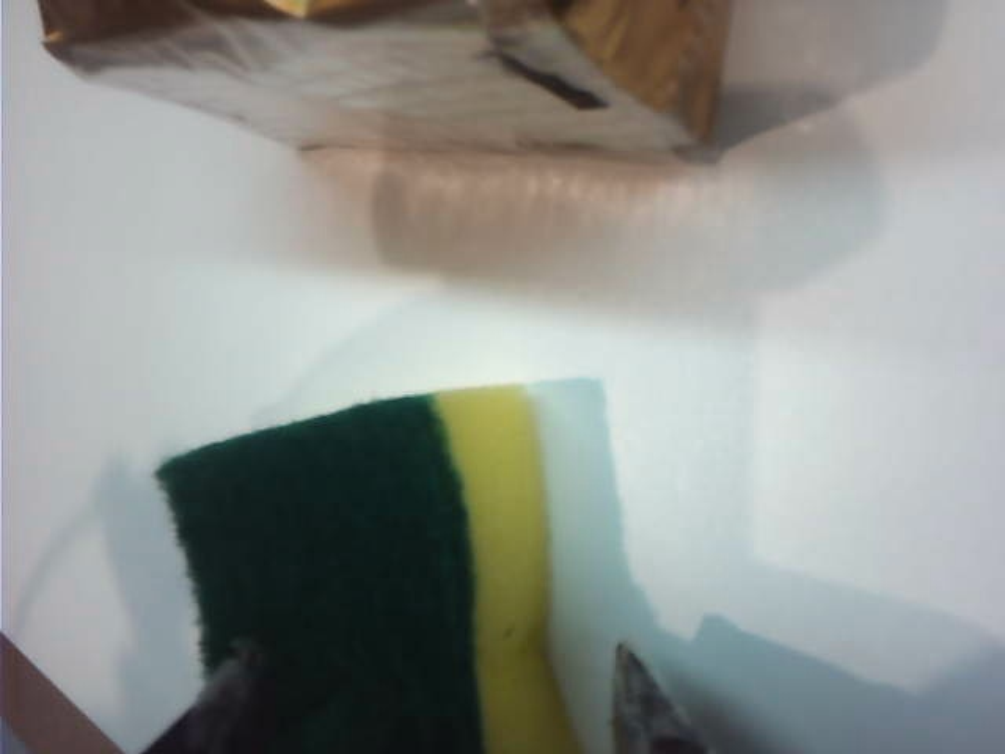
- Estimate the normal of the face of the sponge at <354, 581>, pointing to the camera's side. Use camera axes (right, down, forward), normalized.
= (-0.55, 0.04, -0.83)
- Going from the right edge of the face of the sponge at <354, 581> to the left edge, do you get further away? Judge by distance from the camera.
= yes
